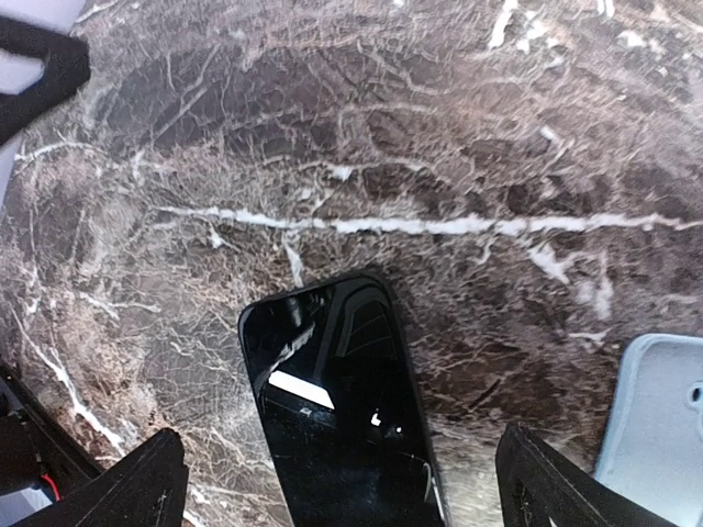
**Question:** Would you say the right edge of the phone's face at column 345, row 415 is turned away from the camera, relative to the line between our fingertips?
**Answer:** No.

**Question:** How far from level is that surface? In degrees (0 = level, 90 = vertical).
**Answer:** 2 deg.

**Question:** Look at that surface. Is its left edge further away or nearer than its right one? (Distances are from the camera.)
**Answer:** Further away.

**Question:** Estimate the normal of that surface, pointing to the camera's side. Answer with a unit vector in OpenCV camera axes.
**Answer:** [-0.26, -0.08, -0.96]

